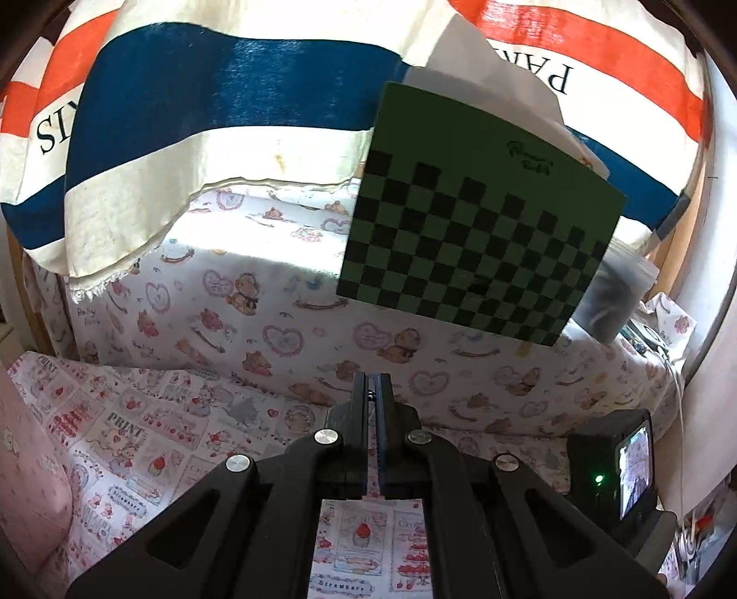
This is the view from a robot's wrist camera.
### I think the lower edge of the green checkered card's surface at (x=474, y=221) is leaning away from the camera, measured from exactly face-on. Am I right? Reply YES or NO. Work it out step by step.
Normal (right, down, forward): (-0.07, 0.52, -0.85)
Result: YES

